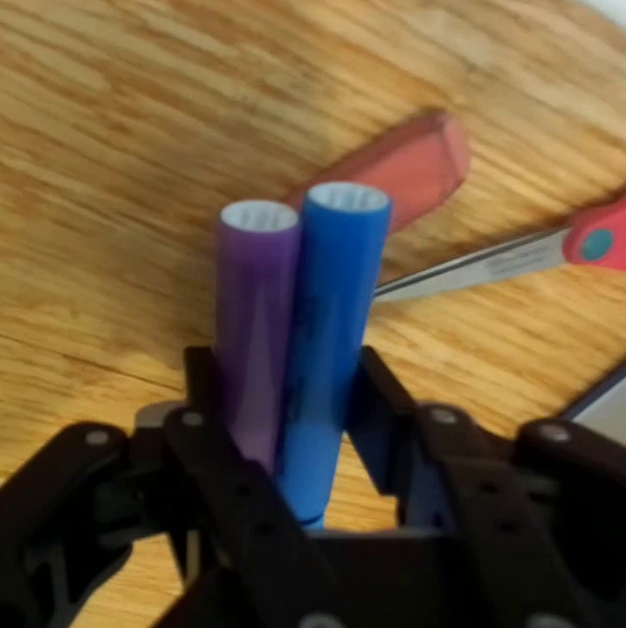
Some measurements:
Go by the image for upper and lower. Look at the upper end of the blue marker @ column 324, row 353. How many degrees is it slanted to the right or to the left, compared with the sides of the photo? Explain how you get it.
Ends: upper column 352, row 183; lower column 295, row 524
Result: 10 deg right.
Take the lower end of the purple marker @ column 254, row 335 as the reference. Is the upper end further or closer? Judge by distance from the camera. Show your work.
Ends: upper column 259, row 200; lower column 249, row 471
Axis, lower to upper (right, down, forward): (0.07, -0.86, -0.51)
Result: Closer.
